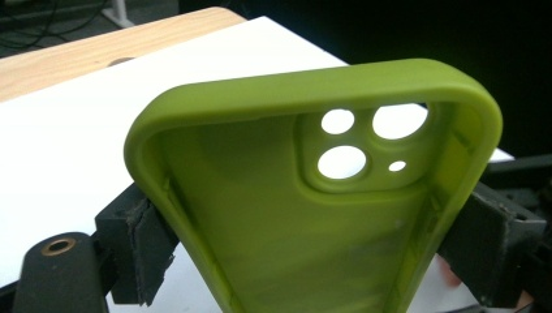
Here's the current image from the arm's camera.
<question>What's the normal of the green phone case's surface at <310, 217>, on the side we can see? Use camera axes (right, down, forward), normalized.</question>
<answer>[0.04, 0.57, -0.82]</answer>
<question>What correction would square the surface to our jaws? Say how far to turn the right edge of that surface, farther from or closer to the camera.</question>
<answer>Turn it closer to the camera by 2 degrees.</answer>
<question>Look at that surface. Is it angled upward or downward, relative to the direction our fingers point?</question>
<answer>Down.</answer>
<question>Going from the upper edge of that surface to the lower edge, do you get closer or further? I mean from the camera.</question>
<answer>Further.</answer>
